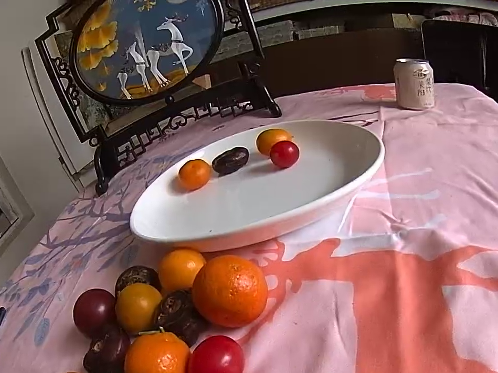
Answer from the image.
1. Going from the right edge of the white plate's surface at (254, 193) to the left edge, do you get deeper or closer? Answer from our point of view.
deeper
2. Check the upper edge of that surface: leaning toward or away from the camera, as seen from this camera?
away
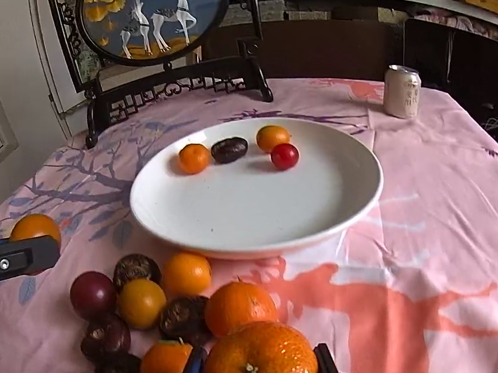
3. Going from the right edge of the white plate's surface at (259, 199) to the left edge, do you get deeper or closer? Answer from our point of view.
deeper
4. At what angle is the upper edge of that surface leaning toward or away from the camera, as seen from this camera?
54° away
